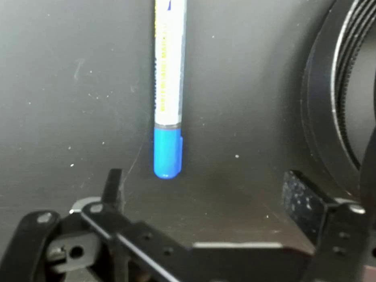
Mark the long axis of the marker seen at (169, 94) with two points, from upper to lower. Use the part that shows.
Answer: (173, 0) and (165, 178)
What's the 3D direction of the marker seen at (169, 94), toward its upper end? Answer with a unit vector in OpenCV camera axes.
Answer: x=0.06, y=-0.95, z=-0.29
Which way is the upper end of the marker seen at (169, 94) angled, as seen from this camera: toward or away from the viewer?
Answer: toward the viewer
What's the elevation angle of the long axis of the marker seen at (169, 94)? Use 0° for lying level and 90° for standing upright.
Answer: 0 degrees
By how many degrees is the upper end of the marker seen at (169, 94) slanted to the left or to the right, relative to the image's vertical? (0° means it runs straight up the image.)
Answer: 2 degrees to the right
